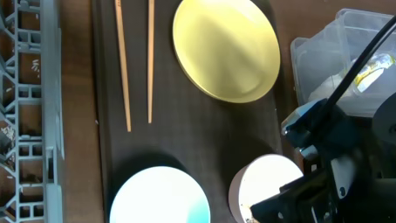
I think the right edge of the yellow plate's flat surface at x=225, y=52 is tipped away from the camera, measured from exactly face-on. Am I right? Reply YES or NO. YES
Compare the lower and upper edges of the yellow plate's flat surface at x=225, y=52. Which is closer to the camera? Lower
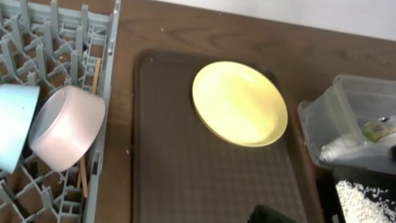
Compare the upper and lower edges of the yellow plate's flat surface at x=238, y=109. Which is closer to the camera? Lower
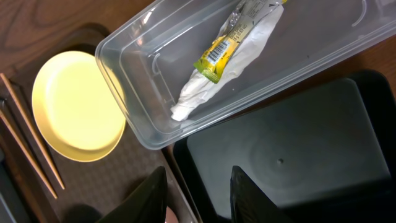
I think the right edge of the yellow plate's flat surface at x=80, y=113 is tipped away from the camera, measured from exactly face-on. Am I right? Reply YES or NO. NO
